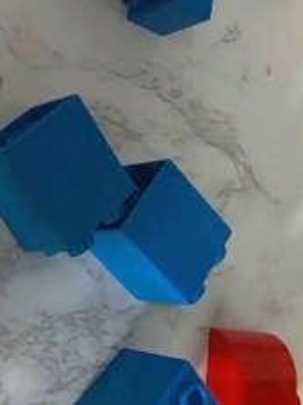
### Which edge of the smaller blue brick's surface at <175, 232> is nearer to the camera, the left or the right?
Left.

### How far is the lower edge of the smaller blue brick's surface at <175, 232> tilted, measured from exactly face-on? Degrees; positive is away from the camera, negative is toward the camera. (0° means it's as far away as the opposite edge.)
-2

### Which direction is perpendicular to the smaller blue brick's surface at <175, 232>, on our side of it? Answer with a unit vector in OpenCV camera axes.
(0.59, -0.05, -0.80)

